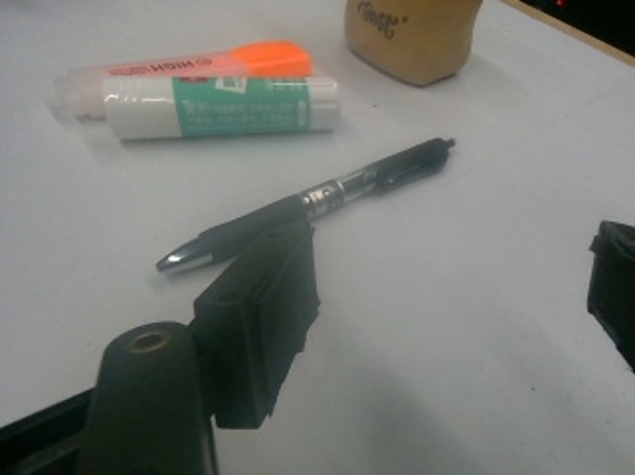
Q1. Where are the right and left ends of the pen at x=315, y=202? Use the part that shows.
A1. x=456, y=147 and x=155, y=265

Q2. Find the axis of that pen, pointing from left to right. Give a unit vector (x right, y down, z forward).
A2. [0.82, -0.38, 0.42]

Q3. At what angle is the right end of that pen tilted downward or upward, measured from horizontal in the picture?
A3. up by 21 degrees

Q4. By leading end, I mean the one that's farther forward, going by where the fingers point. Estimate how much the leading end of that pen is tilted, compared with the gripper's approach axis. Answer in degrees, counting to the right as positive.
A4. 46

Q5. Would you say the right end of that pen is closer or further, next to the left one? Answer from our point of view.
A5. further

